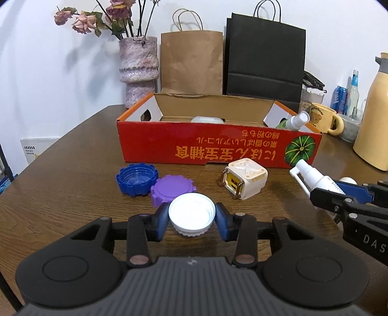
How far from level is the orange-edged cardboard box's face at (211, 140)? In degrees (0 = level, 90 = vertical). 87 degrees
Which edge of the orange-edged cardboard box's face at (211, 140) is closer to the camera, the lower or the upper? upper
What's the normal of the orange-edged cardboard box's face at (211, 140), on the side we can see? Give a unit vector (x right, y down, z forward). [-0.02, 0.55, -0.83]
